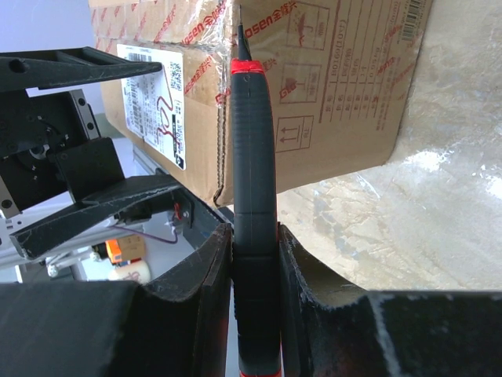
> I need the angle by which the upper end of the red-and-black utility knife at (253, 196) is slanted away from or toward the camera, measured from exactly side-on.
6 degrees away from the camera.
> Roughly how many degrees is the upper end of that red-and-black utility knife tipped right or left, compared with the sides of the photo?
2 degrees left.
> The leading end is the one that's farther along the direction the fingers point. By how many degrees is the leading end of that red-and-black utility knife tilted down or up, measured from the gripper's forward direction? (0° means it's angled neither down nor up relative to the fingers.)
35 degrees up.
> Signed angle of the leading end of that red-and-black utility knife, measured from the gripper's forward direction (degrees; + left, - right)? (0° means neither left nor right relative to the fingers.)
3
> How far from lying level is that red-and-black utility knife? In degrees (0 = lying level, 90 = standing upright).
13 degrees.
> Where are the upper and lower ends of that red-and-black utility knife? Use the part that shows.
(246, 17) and (260, 376)
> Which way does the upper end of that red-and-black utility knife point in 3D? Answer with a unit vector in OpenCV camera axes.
[-0.04, -0.99, 0.10]
